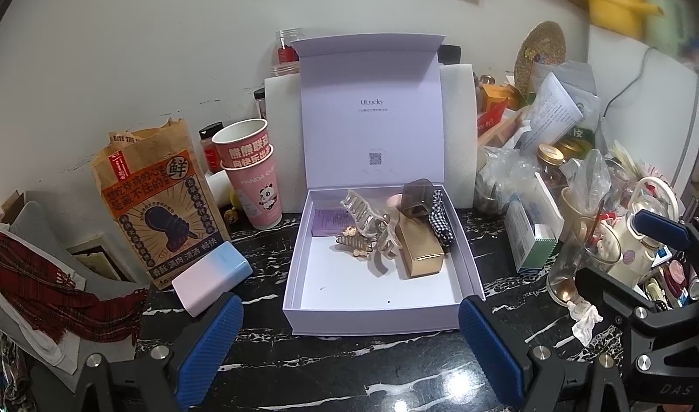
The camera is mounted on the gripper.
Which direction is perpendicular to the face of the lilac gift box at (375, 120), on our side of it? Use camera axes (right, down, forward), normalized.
(-0.05, 0.23, -0.97)
